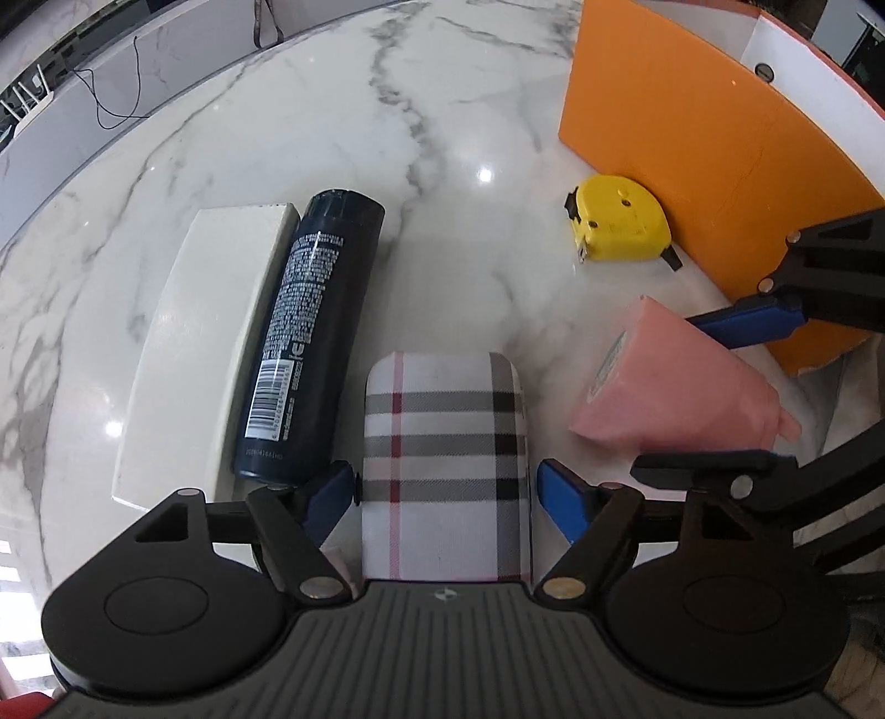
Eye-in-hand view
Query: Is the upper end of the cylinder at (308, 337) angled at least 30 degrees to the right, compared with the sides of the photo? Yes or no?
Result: No
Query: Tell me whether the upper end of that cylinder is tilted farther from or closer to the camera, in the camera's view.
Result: Farther
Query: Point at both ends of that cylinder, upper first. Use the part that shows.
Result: (350, 190) and (279, 486)
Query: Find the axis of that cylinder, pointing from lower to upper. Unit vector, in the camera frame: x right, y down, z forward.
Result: (0.10, -0.93, 0.37)
